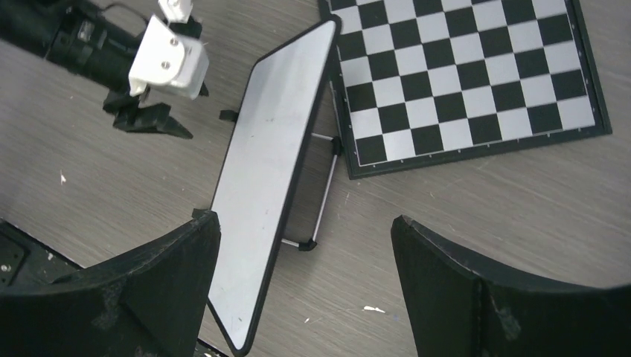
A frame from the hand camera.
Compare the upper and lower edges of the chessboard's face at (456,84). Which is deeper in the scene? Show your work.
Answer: Normal (right, down, forward): (-0.10, -0.09, -0.99)
Result: the upper edge
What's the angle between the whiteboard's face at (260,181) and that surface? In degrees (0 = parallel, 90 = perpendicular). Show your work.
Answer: Normal (right, down, forward): (-0.80, -0.25, -0.55)
Other normal: (-0.10, -0.09, -0.99)
Result: 50 deg
